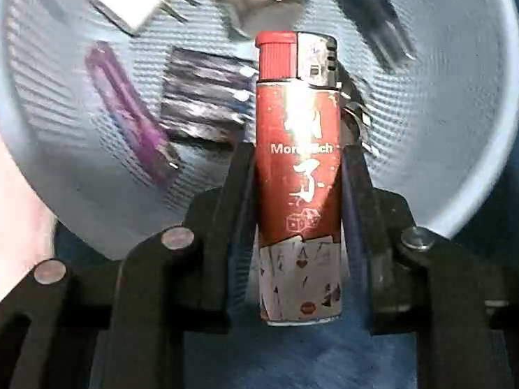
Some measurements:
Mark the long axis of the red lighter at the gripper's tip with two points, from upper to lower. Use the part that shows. (301, 31) and (295, 326)
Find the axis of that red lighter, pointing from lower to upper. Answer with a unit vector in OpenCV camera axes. (0.03, -0.99, -0.10)
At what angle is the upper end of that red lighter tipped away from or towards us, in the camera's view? 4 degrees towards
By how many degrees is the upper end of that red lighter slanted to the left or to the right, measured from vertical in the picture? 1 degree right
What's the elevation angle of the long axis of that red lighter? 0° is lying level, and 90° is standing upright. 10 degrees
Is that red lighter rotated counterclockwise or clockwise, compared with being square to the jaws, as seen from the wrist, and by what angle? 1 degree CW
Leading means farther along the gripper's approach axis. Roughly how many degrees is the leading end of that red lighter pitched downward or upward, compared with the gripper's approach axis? 61 degrees up
